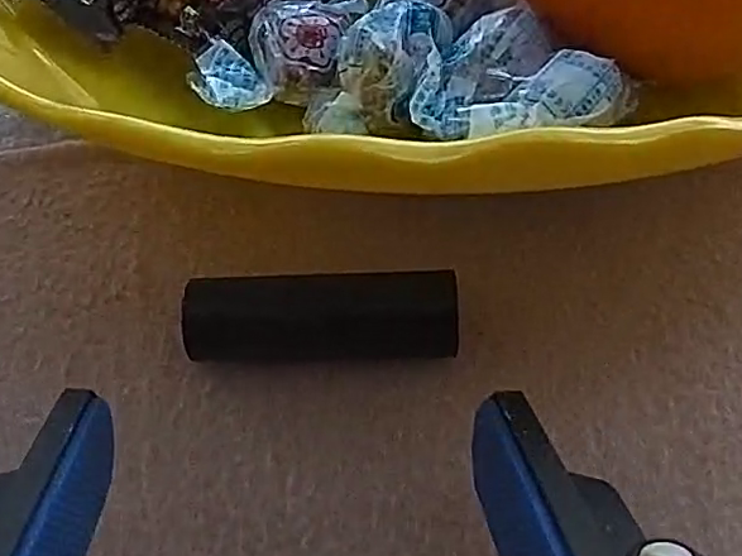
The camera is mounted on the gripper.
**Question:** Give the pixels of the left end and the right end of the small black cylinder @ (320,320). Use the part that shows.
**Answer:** (181,321) and (459,317)

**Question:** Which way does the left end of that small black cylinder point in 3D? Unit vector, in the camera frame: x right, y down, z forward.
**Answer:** (-1.00, 0.03, 0.06)

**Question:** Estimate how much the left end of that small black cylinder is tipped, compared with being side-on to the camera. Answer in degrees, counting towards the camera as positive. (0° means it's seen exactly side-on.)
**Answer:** -8

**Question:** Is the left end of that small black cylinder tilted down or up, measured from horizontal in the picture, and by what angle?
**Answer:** down by 1°

